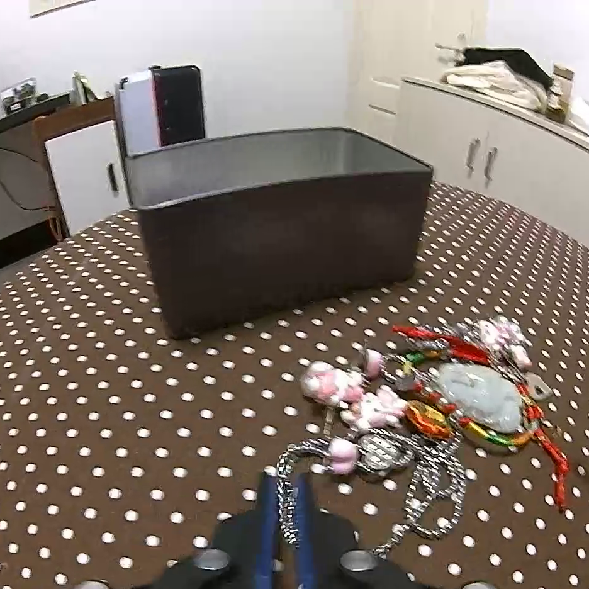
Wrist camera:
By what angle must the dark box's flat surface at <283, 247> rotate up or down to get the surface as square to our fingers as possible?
Turn it up by 35 degrees.

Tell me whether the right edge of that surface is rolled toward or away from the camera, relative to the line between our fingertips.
Away.

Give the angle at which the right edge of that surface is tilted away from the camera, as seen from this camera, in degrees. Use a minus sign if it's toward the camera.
26

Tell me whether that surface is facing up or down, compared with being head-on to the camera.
Down.

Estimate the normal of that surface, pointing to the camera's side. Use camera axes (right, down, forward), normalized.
x=0.41, y=0.54, z=-0.73

